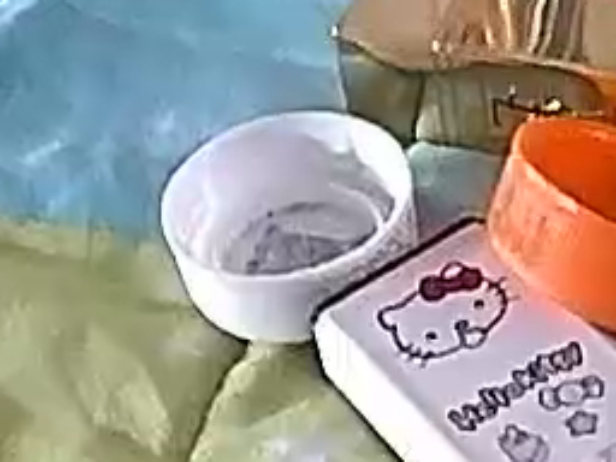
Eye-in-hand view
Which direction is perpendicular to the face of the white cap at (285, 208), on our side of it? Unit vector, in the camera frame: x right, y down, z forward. [-0.15, -0.60, -0.79]
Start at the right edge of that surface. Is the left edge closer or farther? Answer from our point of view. Farther.
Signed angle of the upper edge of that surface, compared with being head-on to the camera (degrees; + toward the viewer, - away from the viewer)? -38
